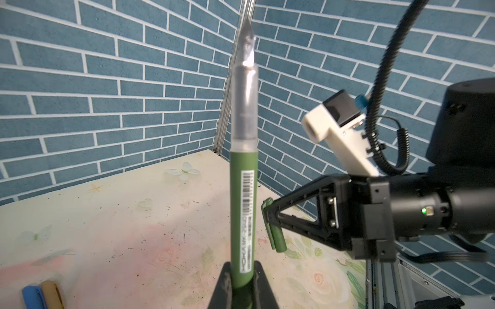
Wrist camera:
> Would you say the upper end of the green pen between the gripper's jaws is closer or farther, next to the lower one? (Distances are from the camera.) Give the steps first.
Ends: upper (248, 21); lower (240, 290)
Axis, lower to upper (right, down, forward): x=0.03, y=-0.99, z=-0.12
Result: Closer.
